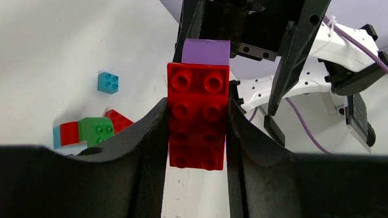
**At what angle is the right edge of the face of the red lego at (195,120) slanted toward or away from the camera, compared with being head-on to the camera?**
Toward by 4 deg

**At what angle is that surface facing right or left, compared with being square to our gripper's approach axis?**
0 deg

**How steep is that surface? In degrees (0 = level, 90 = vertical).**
70 deg

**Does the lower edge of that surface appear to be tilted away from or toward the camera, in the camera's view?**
Away

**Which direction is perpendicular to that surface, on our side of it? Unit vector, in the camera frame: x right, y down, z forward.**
[-0.07, 0.41, -0.91]

